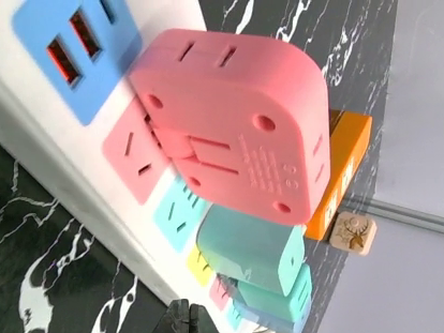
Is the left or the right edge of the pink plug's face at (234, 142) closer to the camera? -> the right edge
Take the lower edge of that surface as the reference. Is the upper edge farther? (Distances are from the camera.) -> no
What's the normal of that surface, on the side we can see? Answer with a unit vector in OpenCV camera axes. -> [-0.46, 0.75, -0.46]
